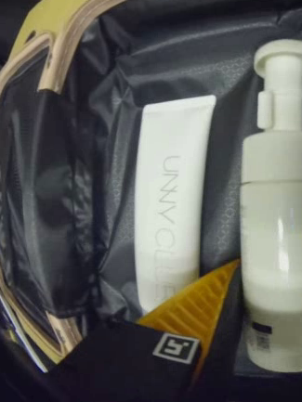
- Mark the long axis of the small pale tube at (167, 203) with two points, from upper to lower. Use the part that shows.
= (180, 91) and (171, 315)
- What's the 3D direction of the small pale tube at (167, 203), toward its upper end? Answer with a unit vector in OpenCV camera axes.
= x=0.07, y=-1.00, z=-0.04
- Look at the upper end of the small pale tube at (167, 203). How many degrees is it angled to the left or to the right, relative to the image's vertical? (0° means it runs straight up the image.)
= 2 degrees to the right
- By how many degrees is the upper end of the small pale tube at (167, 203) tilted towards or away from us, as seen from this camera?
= 3 degrees towards us
